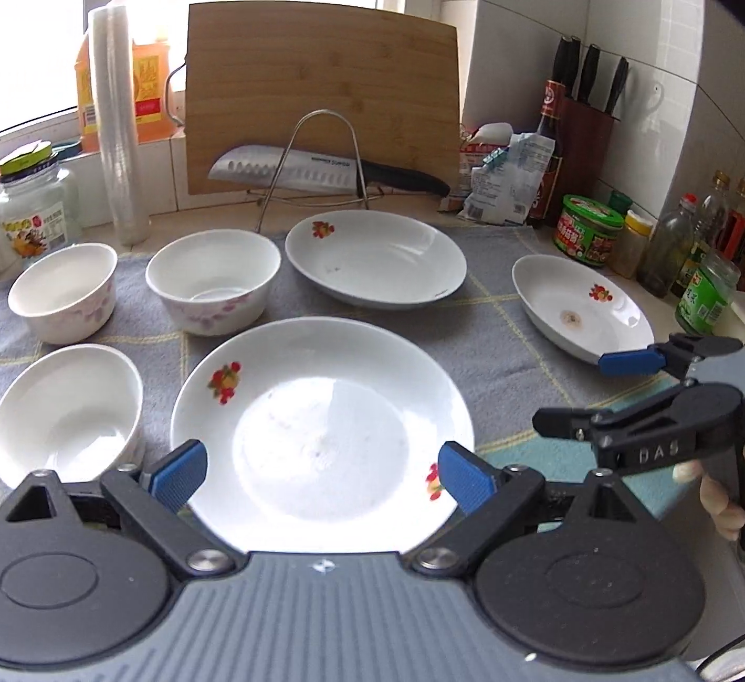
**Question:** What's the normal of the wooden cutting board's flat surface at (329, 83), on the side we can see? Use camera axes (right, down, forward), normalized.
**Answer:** x=0.37, y=0.39, z=-0.84

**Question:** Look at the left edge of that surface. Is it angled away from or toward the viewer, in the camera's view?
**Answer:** toward

